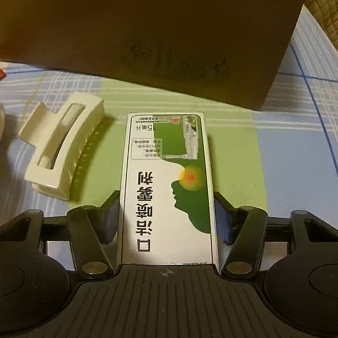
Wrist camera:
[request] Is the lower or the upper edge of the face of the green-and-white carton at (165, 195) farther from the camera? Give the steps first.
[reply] Normal (right, down, forward): [-0.01, -0.45, -0.89]
Result: Upper
